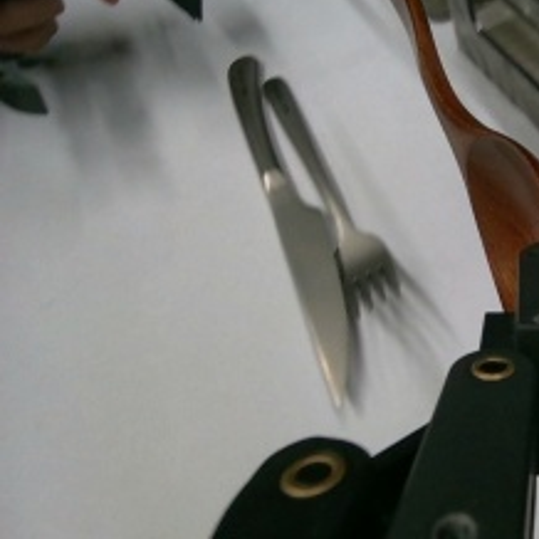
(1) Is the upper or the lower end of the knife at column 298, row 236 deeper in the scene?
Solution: Upper.
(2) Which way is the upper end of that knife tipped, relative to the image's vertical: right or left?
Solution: Left.
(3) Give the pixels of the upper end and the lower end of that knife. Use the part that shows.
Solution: column 232, row 60 and column 359, row 398
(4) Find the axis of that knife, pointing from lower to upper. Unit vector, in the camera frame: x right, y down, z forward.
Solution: (-0.22, -0.73, 0.65)
